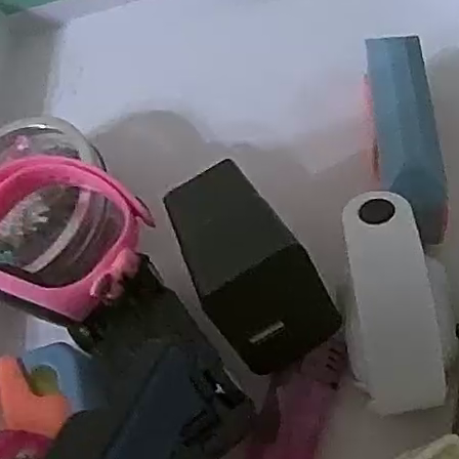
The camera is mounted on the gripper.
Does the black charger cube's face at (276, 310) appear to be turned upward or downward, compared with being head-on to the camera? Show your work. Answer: Normal (right, down, forward): (0.30, 0.55, -0.78)
Result: Down.
